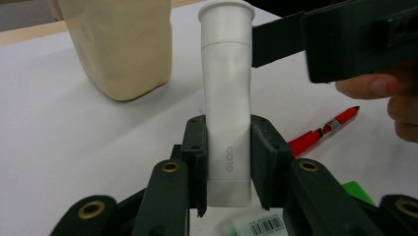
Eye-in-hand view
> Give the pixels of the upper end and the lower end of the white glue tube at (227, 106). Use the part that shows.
(225, 0) and (229, 207)
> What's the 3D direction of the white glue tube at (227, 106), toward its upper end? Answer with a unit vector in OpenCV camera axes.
(-0.02, -1.00, 0.00)
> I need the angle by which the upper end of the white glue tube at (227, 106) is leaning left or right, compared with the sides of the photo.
left by 1°
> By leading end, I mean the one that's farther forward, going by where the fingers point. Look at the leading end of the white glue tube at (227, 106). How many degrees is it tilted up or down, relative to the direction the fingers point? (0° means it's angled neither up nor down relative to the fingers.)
up by 73°
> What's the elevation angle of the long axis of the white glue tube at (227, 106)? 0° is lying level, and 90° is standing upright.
44°
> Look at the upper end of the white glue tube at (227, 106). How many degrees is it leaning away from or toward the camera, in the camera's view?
away by 3°
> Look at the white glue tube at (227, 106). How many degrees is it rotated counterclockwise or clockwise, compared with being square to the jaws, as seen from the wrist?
counterclockwise by 1°
